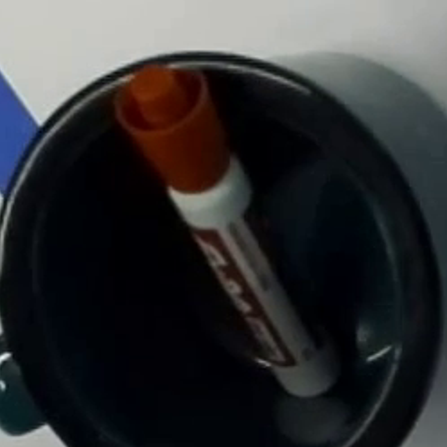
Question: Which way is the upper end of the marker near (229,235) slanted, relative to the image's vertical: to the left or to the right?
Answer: Left.

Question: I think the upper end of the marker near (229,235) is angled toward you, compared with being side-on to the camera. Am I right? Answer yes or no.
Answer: Yes.

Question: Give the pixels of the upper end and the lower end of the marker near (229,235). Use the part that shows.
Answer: (145,66) and (312,399)

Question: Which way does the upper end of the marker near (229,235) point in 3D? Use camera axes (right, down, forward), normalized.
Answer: [-0.29, -0.59, -0.75]

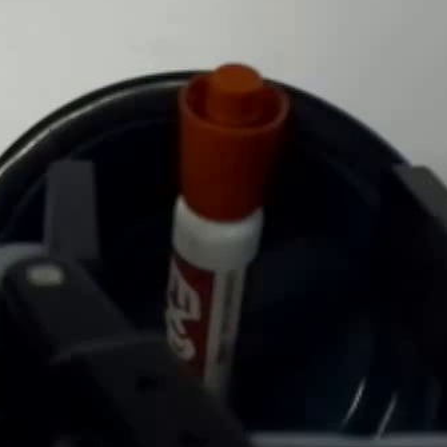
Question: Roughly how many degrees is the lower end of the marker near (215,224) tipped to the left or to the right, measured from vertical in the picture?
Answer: 10 degrees left.

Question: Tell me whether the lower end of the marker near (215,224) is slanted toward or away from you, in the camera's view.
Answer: Away.

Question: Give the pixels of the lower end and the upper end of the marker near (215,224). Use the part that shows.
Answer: (187,388) and (243,65)

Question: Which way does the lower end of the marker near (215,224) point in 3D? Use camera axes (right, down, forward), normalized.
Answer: [-0.14, 0.74, 0.65]

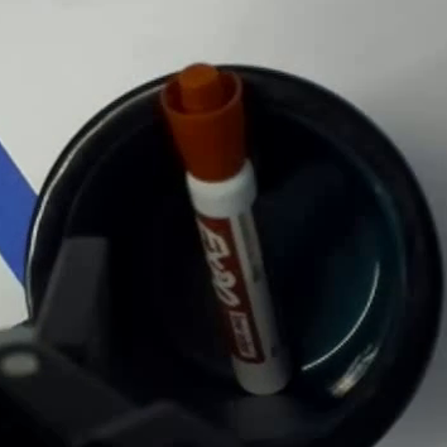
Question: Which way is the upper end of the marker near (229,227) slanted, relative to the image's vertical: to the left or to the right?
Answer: Left.

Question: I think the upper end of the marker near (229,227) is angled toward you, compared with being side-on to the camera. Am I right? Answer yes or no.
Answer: Yes.

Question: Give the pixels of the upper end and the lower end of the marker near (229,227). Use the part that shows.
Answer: (197,63) and (261,395)

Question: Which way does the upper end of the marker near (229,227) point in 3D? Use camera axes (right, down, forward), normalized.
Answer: [-0.14, -0.70, -0.70]

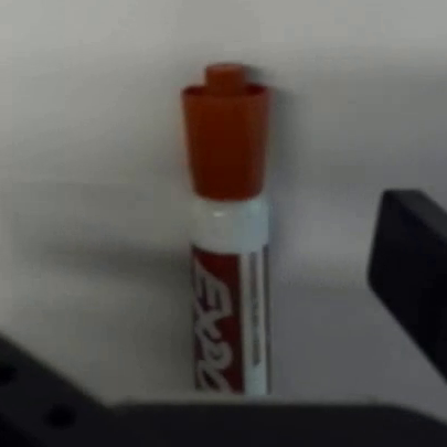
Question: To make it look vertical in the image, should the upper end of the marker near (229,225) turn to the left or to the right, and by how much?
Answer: Turn it 1 degree right.

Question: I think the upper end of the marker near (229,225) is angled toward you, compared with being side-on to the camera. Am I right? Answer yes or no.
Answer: Yes.

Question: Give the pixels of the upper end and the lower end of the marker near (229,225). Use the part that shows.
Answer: (226,64) and (232,395)

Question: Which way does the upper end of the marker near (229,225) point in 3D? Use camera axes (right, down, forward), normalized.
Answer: [0.00, -0.91, -0.41]

